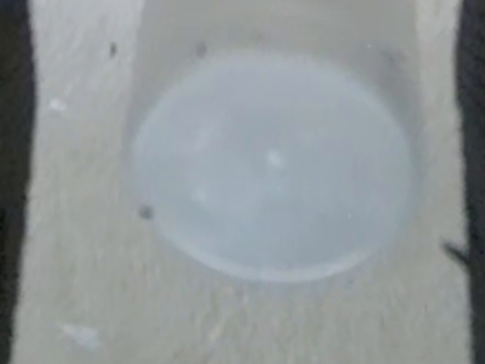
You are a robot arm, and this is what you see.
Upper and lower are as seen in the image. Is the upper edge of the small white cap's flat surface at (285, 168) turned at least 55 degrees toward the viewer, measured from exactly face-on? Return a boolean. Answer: False
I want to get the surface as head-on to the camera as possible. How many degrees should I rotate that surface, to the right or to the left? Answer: Turn it right by 4 degrees.
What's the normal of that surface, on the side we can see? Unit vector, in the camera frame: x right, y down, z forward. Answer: x=-0.07, y=0.70, z=-0.71
